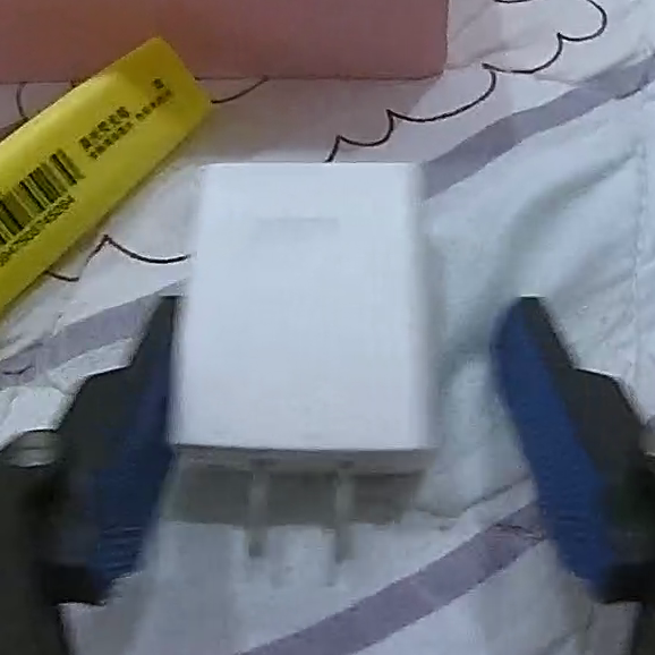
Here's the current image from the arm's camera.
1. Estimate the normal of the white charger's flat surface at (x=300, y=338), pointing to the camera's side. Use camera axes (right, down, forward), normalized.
[-0.05, -0.34, -0.94]
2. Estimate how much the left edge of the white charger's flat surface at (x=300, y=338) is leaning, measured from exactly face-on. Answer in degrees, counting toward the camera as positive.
-5
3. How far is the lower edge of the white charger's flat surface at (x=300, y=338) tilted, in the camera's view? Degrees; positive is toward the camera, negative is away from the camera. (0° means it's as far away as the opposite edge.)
19
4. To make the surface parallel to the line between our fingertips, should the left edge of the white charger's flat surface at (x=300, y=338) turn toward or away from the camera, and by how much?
Turn it 2° toward the camera.
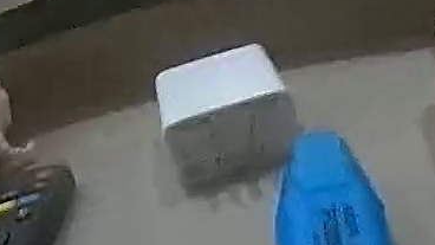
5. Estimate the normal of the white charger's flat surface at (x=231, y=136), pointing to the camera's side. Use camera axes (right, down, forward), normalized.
[0.07, 0.28, -0.96]
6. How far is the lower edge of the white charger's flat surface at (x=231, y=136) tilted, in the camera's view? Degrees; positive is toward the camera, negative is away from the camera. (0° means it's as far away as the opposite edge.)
-18
